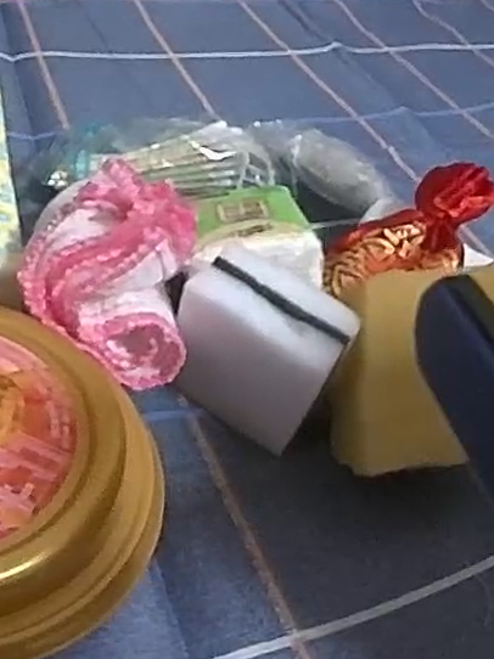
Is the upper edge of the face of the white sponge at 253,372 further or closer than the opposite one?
Closer
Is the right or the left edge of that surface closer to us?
Right
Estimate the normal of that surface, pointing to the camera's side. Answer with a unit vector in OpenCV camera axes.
x=-0.47, y=0.57, z=-0.68
